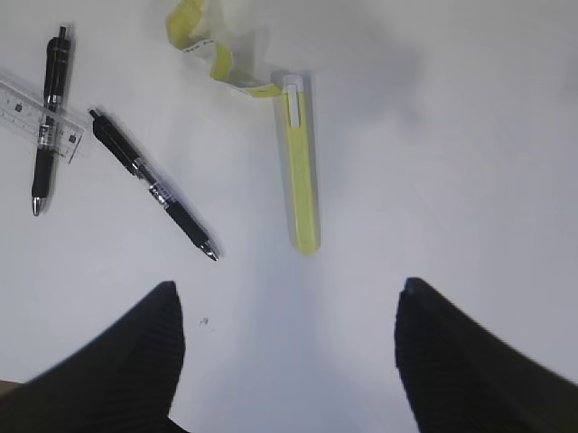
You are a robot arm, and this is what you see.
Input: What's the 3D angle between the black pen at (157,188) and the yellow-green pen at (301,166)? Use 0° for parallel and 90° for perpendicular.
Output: 37°
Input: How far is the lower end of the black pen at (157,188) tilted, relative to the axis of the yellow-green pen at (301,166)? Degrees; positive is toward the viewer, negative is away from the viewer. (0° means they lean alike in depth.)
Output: 18
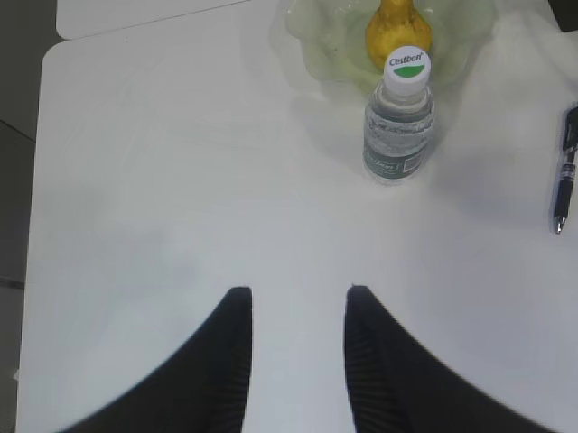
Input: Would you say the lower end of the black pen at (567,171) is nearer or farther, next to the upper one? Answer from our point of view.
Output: nearer
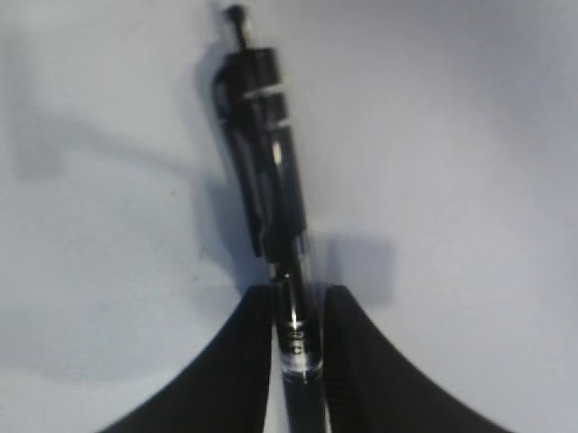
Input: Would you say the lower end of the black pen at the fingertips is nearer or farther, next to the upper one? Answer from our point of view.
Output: farther
